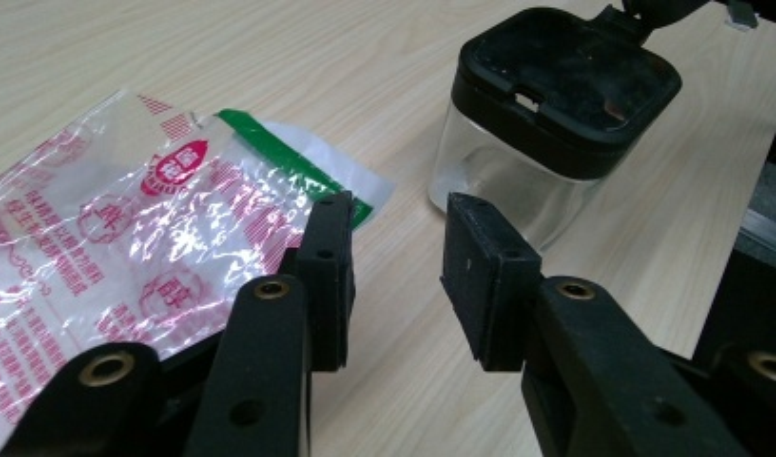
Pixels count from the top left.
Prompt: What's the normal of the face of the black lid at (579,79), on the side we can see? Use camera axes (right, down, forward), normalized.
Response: x=0.12, y=-0.57, z=-0.81

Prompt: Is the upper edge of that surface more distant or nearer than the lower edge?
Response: More distant

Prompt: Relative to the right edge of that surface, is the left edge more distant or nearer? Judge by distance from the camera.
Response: Nearer

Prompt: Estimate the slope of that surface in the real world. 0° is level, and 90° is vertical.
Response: 1°

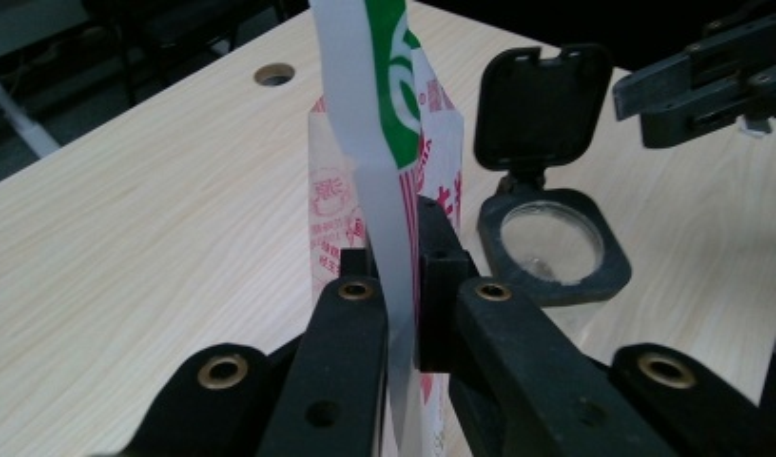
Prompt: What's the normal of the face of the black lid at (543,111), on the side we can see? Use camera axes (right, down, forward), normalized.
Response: x=0.13, y=0.67, z=-0.73

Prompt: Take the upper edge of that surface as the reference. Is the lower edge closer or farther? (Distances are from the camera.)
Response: Farther

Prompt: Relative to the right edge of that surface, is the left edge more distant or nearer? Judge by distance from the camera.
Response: Nearer

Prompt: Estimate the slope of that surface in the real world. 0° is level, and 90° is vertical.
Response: 79°

